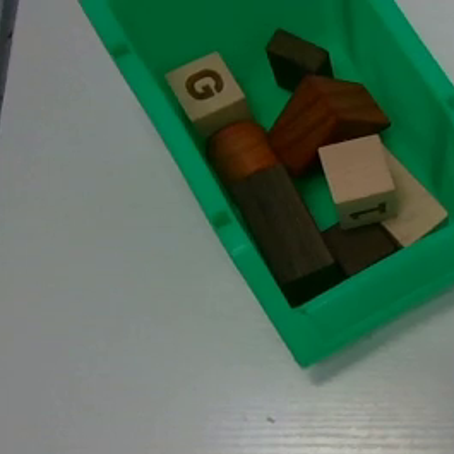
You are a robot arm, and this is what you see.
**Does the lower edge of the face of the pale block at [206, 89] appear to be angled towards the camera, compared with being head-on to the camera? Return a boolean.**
true

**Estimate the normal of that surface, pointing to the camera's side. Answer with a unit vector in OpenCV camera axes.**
(-0.27, -0.41, -0.87)

